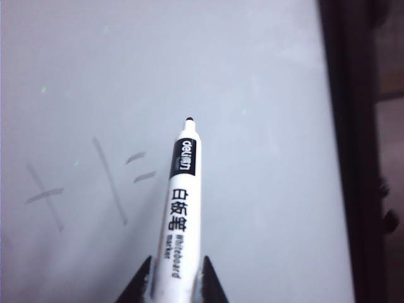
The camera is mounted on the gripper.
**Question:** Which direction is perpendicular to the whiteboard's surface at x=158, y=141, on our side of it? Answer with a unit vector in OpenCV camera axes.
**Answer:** (-0.11, 0.42, -0.90)

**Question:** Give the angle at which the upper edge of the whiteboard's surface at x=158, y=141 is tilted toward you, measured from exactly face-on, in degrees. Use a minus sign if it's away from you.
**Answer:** 23

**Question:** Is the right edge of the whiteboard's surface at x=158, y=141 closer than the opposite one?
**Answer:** Yes

